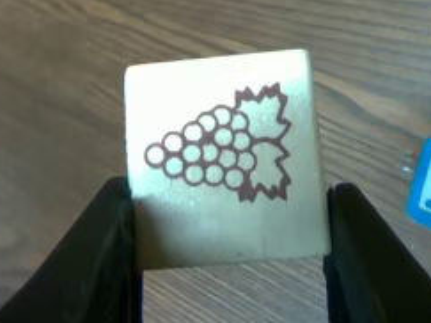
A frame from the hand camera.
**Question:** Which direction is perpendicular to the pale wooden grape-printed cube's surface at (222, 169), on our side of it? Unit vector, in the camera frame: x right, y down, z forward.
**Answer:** (-0.18, 0.12, -0.98)

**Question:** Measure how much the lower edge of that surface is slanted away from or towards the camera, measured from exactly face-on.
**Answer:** Away by 8°.

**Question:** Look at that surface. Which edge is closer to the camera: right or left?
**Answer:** Right.

